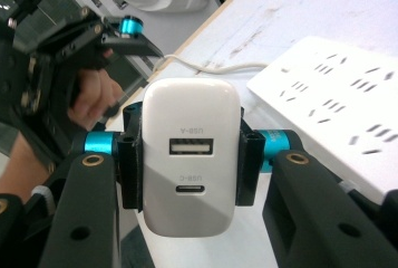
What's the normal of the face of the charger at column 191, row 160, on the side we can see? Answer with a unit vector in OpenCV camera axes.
[0.12, 0.17, -0.98]

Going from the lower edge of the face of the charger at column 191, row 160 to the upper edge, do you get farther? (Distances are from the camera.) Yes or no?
no

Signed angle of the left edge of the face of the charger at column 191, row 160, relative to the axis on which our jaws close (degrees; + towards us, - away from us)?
-2

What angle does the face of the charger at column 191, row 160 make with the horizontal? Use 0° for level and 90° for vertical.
65°

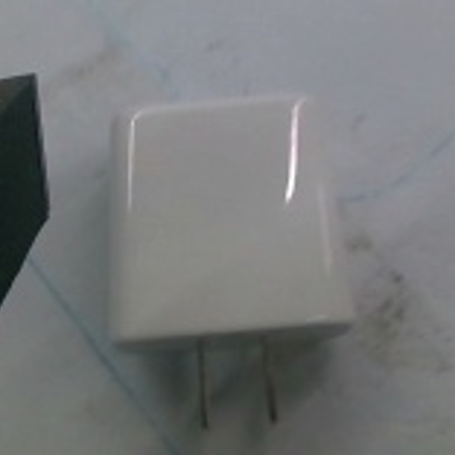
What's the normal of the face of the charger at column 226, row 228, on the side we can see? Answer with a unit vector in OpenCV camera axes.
[-0.03, -0.30, -0.95]

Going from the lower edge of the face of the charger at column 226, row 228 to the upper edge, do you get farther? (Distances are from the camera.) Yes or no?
yes

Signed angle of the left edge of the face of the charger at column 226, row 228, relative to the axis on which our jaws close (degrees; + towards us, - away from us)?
-2

